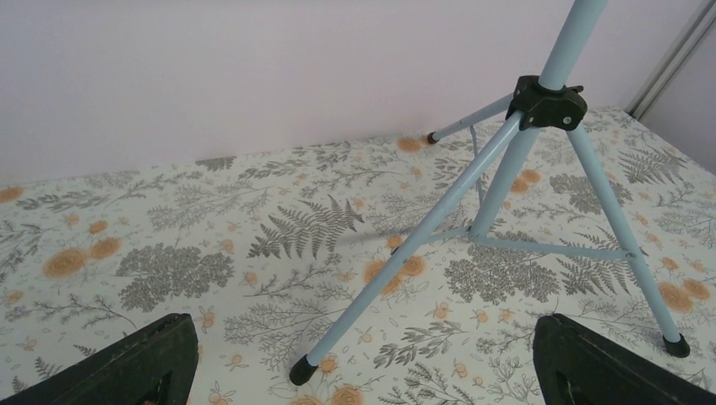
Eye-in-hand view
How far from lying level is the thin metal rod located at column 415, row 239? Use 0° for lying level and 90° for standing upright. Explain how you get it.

Ends: upper column 522, row 113; lower column 309, row 363
Axis, lower to upper (right, down, forward): (0.61, -0.77, -0.18)
Up: (0.08, -0.68, -0.72)
Result: 45 degrees

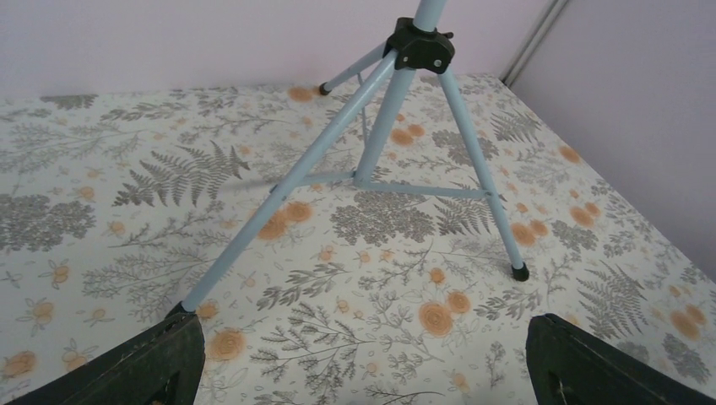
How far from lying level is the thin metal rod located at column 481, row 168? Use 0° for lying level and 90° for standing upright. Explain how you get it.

Ends: upper column 443, row 69; lower column 518, row 268
Axis, lower to upper (right, down, forward): (-0.46, -0.72, -0.52)
Up: (0.27, -0.62, -0.74)
Result: 45 degrees

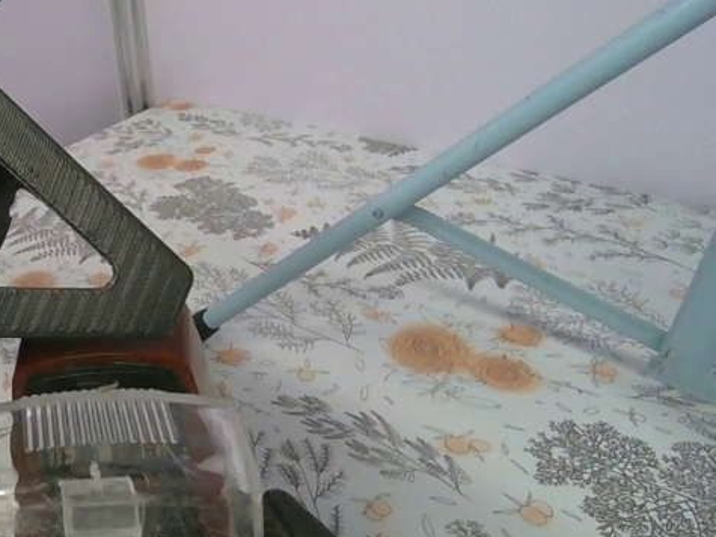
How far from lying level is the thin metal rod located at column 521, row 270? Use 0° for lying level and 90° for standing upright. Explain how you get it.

Ends: right column 663, row 343; left column 404, row 209
Axis, left to right (right, down, forward): (0.85, 0.51, 0.12)
Up: (0.07, -0.83, -0.55)
Result: 25 degrees

